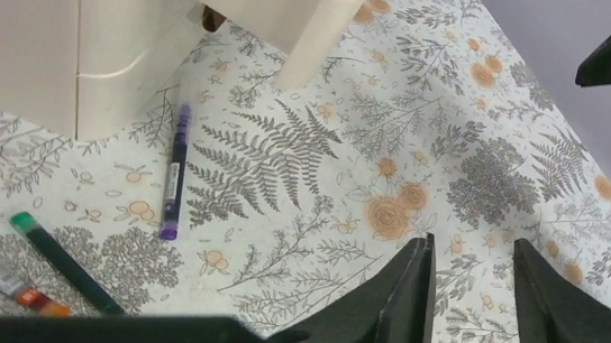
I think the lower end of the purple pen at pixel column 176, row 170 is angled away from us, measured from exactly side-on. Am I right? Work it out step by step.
Ends: lower column 167, row 239; upper column 186, row 102
Axis, upper to lower (right, down, forward): (0.01, 0.85, -0.53)
Result: No
